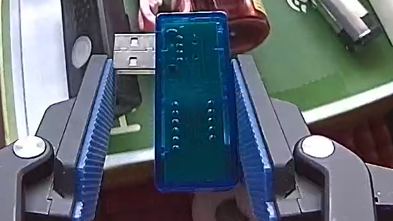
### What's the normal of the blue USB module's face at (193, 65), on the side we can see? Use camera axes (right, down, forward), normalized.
(0.03, -0.33, -0.94)

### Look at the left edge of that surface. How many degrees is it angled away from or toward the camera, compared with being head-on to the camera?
toward by 1 degree

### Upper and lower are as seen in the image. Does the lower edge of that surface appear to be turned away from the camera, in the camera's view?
nope

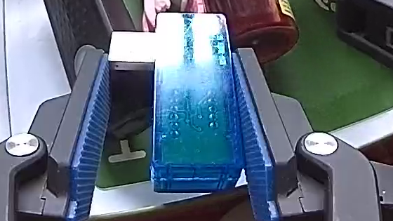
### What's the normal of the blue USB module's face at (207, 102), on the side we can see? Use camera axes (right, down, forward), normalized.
(0.09, -0.47, -0.88)

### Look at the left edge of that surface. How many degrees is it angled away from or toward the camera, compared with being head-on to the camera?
toward by 7 degrees

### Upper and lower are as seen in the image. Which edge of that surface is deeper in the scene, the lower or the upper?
upper

